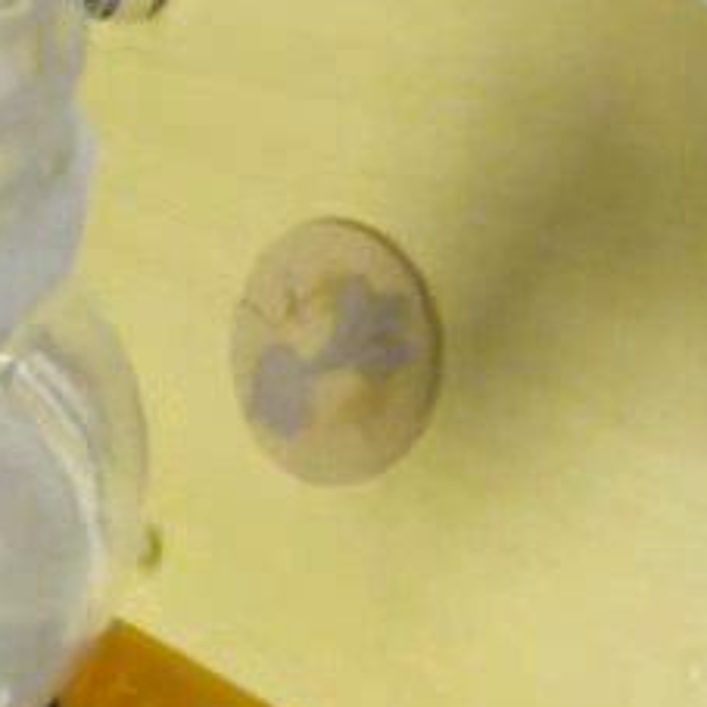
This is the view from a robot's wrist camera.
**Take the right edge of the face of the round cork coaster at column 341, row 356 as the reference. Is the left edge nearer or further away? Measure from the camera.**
Further away

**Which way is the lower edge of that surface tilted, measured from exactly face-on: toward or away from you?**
Away from me

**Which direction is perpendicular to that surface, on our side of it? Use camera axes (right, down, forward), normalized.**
x=-0.65, y=0.11, z=-0.76

